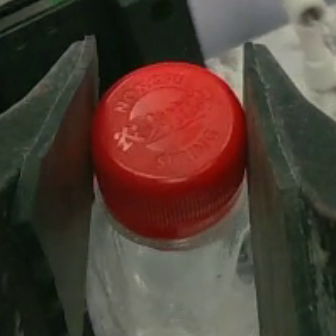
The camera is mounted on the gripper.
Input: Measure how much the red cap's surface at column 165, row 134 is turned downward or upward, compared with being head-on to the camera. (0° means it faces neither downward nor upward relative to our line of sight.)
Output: 34° upward
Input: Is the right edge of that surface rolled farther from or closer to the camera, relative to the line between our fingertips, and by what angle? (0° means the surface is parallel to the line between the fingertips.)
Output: 9° closer to the camera
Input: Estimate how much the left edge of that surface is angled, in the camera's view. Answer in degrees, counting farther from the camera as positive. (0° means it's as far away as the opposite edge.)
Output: 15
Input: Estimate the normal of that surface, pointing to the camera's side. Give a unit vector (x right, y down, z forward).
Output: x=-0.21, y=-0.51, z=-0.83
